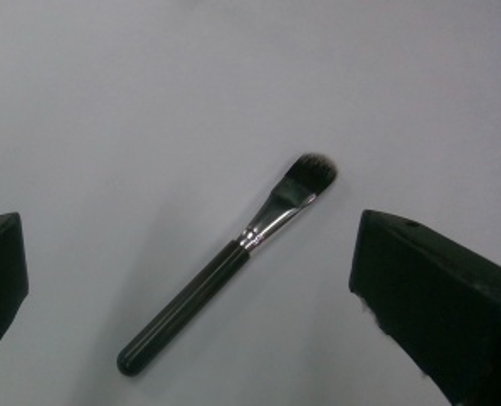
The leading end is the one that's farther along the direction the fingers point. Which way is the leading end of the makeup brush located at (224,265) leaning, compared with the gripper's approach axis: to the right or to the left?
To the right.
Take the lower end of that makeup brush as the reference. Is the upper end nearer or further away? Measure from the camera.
Further away.
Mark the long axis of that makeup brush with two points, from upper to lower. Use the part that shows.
(328,159) and (120,370)
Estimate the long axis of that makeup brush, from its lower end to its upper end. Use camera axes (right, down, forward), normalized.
(0.63, -0.64, 0.44)
